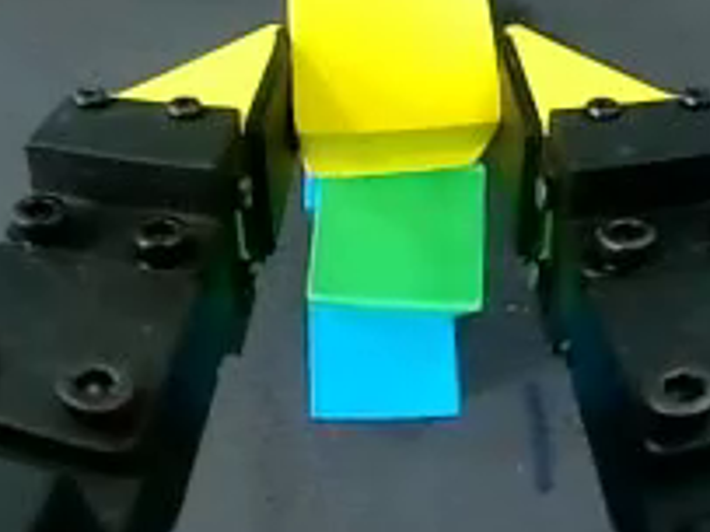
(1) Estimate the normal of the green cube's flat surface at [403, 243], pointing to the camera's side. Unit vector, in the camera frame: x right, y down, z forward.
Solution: x=-0.01, y=-0.09, z=-1.00
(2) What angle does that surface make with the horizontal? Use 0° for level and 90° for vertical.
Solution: 1 degree
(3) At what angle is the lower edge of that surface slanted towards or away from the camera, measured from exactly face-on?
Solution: 7 degrees towards
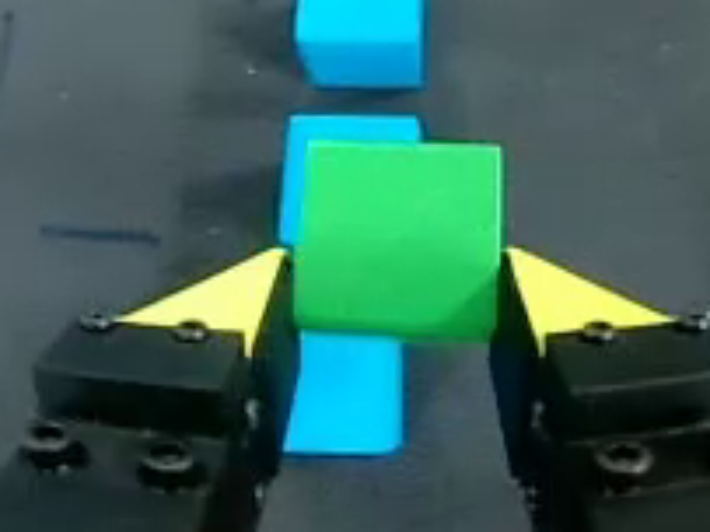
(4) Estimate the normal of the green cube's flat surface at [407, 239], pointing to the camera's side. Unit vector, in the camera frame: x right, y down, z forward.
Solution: x=-0.09, y=-0.16, z=-0.98
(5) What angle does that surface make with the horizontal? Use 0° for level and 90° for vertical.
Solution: 1 degree
